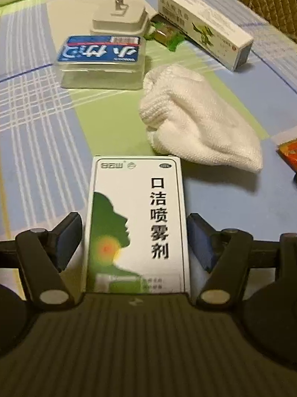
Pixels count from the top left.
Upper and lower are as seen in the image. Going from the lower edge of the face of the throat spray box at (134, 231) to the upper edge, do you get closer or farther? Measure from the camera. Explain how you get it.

Normal (right, down, forward): [0.05, -0.46, -0.89]
Result: Farther

